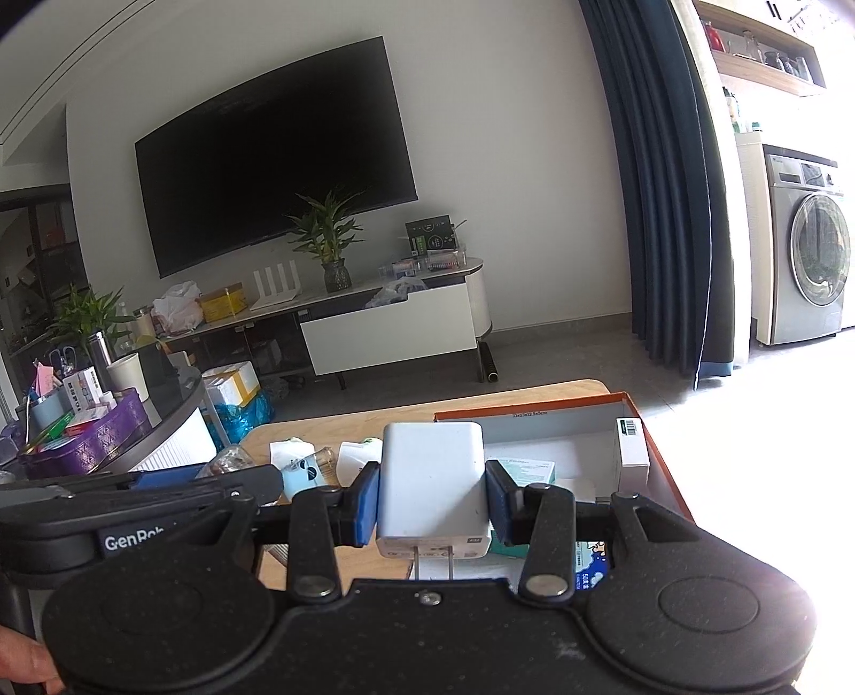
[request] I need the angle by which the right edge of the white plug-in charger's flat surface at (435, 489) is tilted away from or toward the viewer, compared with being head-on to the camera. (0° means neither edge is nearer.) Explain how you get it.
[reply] Normal (right, down, forward): x=-0.02, y=-0.73, z=-0.68
Result: 0 degrees.
